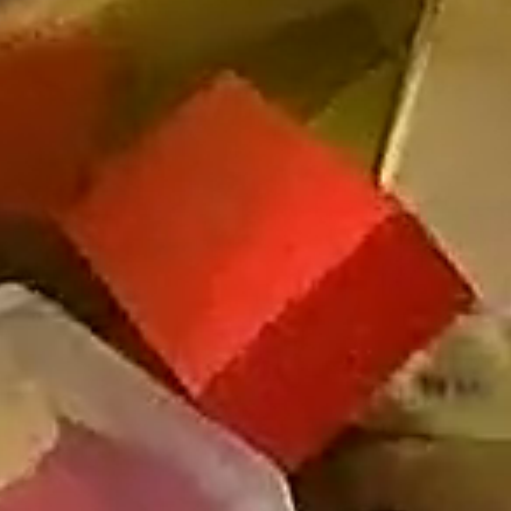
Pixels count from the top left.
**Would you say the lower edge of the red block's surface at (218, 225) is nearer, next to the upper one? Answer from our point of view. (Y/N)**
Y

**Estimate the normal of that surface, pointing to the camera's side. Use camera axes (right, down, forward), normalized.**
x=-0.39, y=-0.64, z=-0.66

